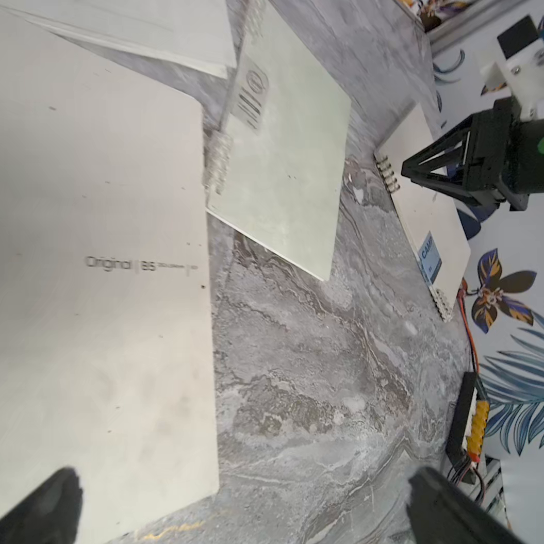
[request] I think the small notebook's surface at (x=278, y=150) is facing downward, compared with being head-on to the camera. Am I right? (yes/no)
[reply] No.
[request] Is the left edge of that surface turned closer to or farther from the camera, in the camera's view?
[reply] Closer.
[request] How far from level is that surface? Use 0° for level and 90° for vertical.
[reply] 0°.
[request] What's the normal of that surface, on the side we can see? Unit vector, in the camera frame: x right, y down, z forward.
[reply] x=0.69, y=-0.16, z=-0.71
